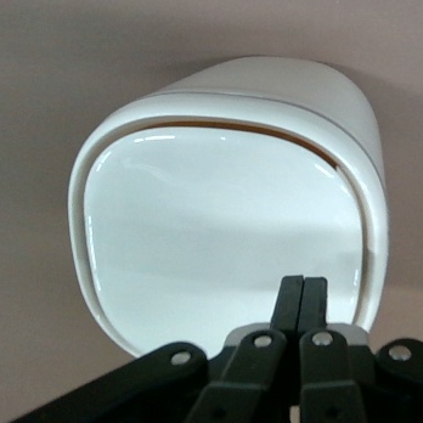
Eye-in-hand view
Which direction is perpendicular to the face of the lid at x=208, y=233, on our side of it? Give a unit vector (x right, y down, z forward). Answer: (-0.31, 0.49, -0.82)
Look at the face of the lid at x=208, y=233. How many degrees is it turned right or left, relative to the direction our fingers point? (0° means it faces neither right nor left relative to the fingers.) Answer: 5° left.
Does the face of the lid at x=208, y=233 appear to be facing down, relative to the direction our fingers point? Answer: Yes.
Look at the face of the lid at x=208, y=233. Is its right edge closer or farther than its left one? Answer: Closer.
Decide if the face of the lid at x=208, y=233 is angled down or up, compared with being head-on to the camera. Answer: Down.
